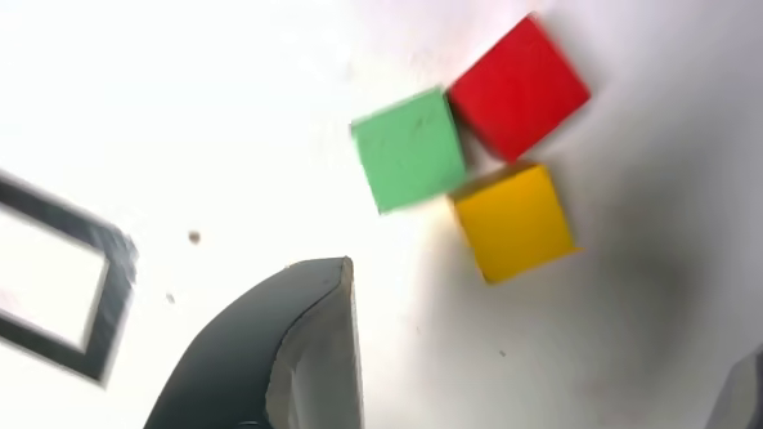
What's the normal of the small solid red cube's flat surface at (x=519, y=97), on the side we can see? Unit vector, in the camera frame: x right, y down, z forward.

(-0.01, 0.15, -0.99)

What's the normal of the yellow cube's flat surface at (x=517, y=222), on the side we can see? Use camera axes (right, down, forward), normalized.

(-0.01, 0.16, -0.99)

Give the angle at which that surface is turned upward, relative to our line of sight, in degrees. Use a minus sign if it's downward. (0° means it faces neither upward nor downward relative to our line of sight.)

-11

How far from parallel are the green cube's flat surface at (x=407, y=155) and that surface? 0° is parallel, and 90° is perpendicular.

2 degrees

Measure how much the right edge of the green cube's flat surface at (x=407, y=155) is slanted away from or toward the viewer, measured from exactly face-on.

0 degrees

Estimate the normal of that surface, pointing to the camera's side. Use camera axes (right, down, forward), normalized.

(-0.04, 0.18, -0.98)

